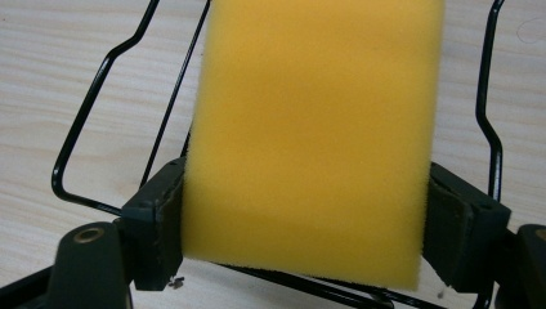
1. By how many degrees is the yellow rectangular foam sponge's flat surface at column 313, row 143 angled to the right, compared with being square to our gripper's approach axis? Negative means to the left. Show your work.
Normal (right, down, forward): (-0.04, -0.03, -1.00)
Fingers: (-0.01, -0.30, 0.96)
Result: -3
